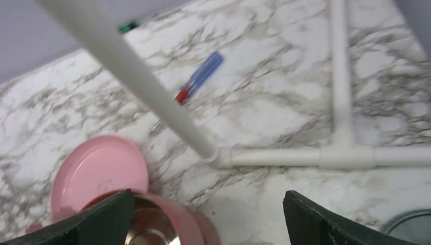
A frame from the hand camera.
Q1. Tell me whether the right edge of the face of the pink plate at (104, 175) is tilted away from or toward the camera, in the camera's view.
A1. toward

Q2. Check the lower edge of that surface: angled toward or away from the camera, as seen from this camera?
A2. toward

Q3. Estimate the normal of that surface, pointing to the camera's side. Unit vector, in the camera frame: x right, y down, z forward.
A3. x=-0.27, y=-0.37, z=-0.89

